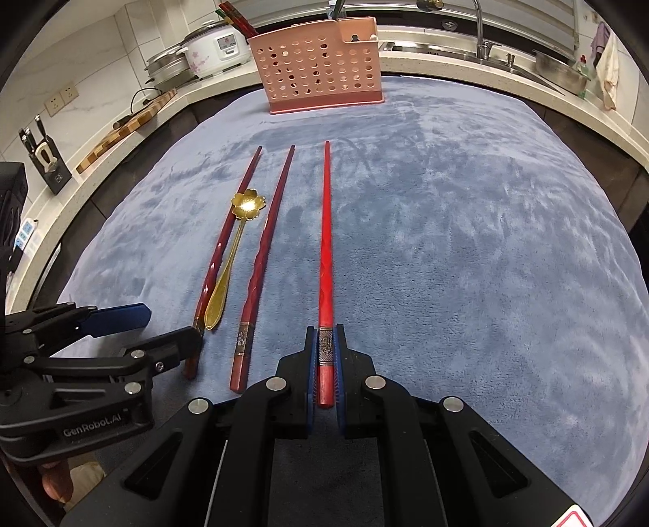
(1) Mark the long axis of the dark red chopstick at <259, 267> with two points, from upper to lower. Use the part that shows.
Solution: <293, 145> and <237, 393>
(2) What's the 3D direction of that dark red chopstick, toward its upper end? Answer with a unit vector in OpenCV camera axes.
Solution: [0.04, -0.80, 0.59]
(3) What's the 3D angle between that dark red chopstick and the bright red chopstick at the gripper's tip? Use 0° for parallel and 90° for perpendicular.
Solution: 3°.
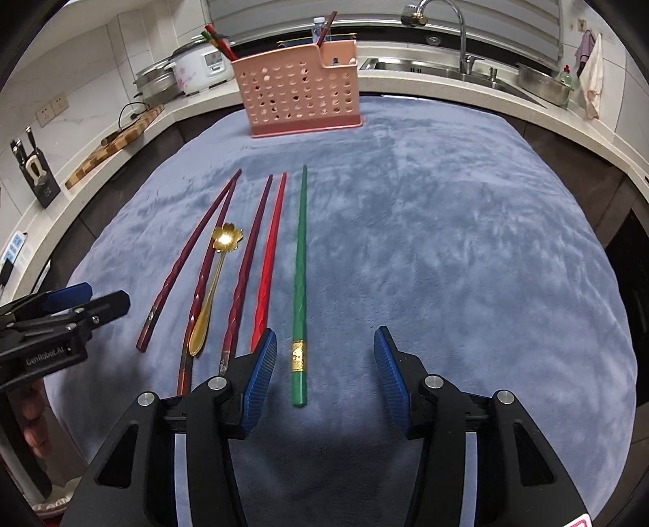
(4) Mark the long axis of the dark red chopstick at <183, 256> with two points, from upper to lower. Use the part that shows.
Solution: <241, 169> and <139, 350>
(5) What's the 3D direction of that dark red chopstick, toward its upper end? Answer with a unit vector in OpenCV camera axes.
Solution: [0.17, -0.78, 0.60]
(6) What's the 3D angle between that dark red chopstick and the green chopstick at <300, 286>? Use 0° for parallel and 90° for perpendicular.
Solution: 12°.
